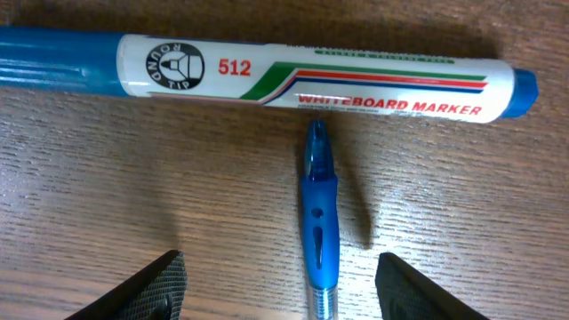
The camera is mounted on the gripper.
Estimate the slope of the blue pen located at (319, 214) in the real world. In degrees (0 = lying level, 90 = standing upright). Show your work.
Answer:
Ends: lower (322, 319); upper (317, 121)
Axis, upper to lower (right, down, forward): x=0.07, y=0.94, z=0.32
Up: x=0.02, y=0.37, z=-0.93
Result: 3°
